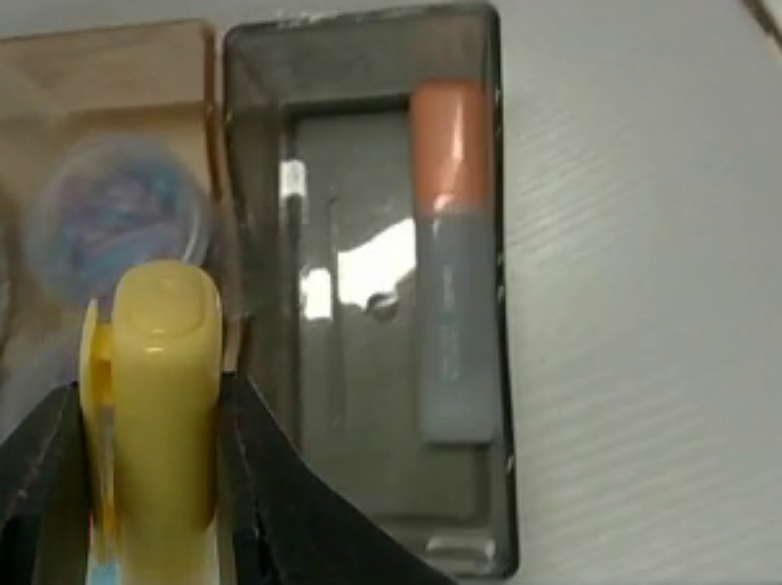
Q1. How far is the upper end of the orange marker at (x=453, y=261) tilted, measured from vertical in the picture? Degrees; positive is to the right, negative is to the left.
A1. -2

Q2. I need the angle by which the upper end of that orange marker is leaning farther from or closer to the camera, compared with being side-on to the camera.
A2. farther by 20 degrees

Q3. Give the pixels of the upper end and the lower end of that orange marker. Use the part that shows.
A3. (x=447, y=80) and (x=459, y=442)

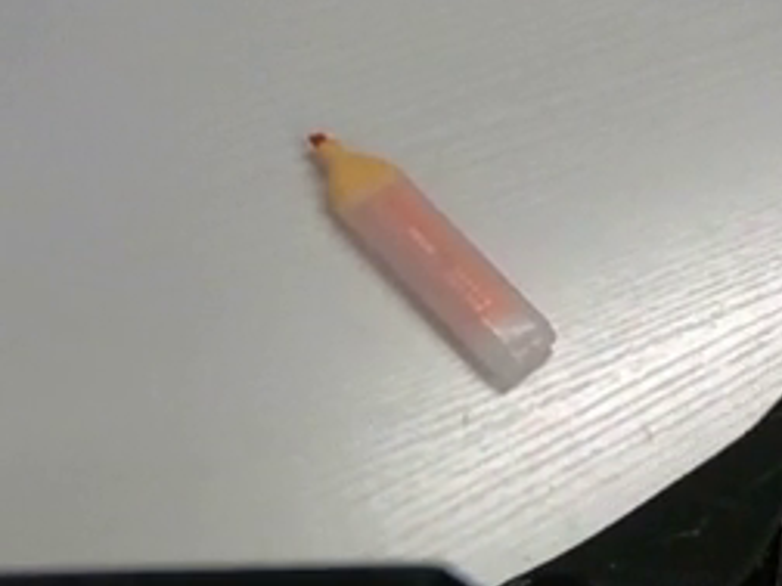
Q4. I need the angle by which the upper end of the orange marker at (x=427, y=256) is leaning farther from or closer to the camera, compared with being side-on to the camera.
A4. farther by 20 degrees

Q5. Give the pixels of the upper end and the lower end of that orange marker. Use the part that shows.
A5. (x=313, y=135) and (x=534, y=369)

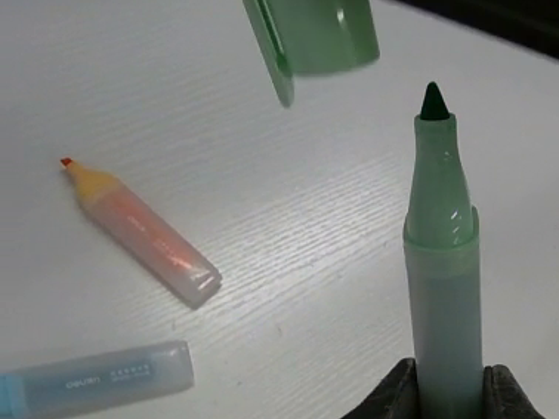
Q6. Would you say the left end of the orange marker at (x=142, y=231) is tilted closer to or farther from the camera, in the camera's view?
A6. farther

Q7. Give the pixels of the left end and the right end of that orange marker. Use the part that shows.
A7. (x=62, y=159) and (x=211, y=295)

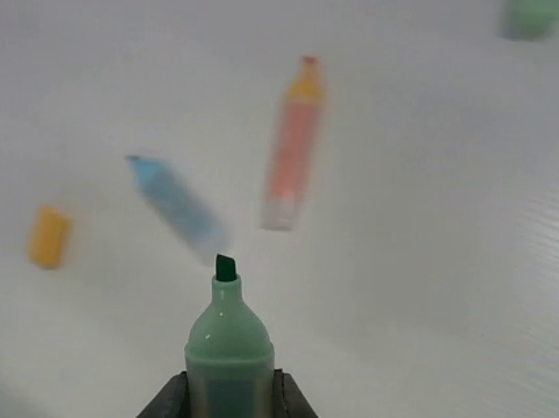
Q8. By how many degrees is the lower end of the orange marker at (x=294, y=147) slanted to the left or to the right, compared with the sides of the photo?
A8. left by 13 degrees

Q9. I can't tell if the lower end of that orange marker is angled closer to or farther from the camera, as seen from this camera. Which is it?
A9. closer

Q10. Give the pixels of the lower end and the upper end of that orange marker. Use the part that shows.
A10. (x=275, y=229) and (x=314, y=57)

